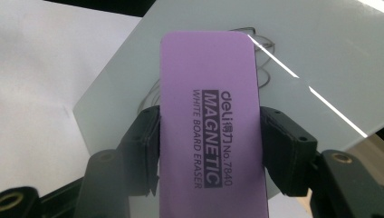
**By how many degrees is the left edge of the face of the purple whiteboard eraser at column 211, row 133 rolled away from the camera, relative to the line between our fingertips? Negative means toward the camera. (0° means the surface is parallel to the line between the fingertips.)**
0

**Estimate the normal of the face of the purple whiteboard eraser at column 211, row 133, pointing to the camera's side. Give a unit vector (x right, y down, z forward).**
[0.01, -0.15, -0.99]

